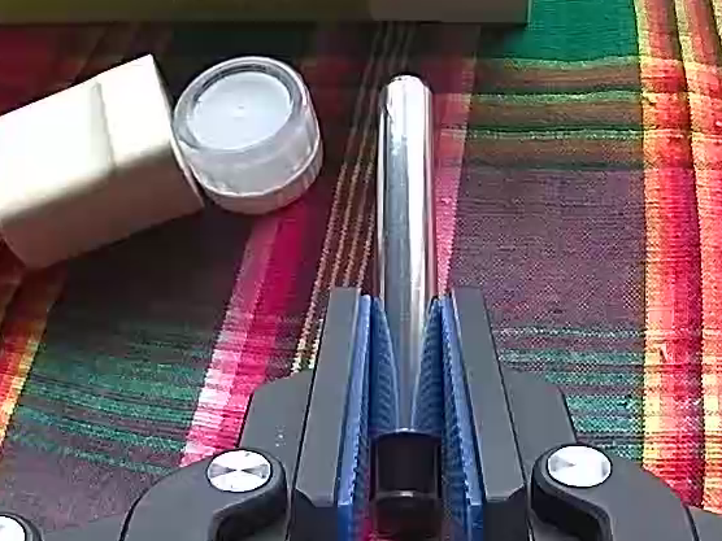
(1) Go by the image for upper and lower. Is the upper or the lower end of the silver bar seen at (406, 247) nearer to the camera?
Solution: lower
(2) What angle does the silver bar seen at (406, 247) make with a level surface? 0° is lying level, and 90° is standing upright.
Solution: 4 deg
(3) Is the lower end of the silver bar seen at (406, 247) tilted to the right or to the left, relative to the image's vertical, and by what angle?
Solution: 0 deg
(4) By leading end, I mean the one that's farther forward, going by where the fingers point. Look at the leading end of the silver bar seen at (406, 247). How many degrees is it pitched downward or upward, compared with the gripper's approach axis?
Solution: 38 deg up
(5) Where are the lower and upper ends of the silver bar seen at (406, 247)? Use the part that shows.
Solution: (407, 418) and (405, 75)
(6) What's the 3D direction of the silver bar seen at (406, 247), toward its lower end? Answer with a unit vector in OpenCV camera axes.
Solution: (-0.03, 0.90, -0.43)
